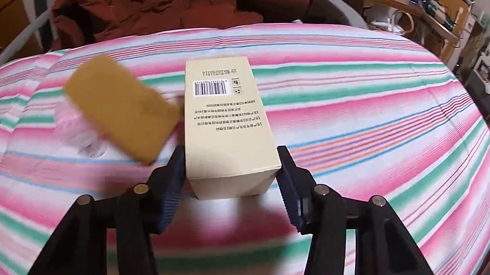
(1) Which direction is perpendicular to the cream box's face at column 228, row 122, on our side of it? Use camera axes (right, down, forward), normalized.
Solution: [0.07, -0.53, -0.85]
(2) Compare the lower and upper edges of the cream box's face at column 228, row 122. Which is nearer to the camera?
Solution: the lower edge
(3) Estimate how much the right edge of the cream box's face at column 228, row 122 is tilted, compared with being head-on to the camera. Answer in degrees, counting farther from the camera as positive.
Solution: 1
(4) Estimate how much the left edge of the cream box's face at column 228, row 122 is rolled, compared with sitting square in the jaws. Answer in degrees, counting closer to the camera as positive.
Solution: 1
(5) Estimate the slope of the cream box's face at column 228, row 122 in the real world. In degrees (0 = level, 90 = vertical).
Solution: 0 degrees
